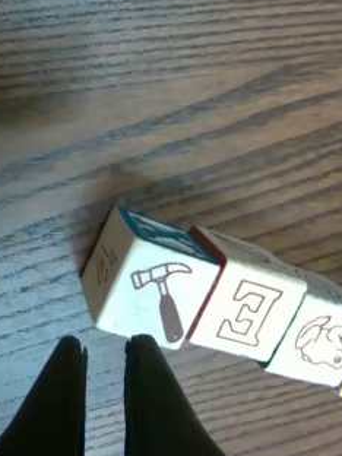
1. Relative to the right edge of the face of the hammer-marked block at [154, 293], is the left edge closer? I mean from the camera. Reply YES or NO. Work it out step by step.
Normal (right, down, forward): (0.31, 0.37, -0.88)
Result: YES
